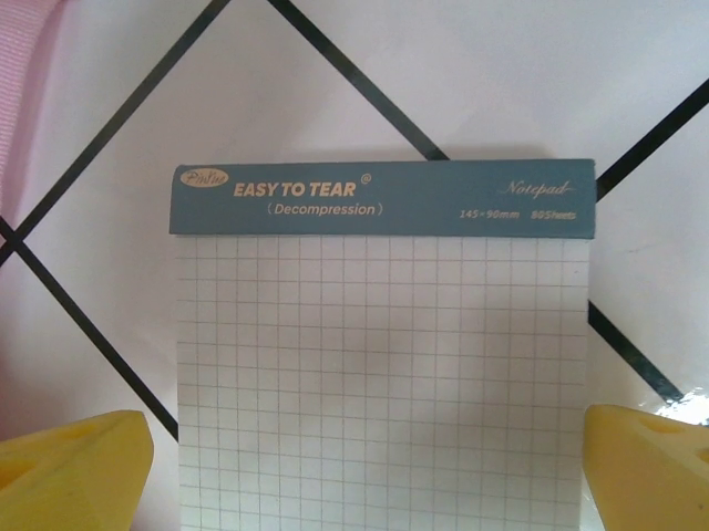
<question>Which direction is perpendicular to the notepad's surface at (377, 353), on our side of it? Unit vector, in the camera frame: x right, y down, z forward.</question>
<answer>[-0.14, 0.05, -0.99]</answer>
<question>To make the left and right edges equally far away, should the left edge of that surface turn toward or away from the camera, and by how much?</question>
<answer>Turn it toward the camera by 5°.</answer>
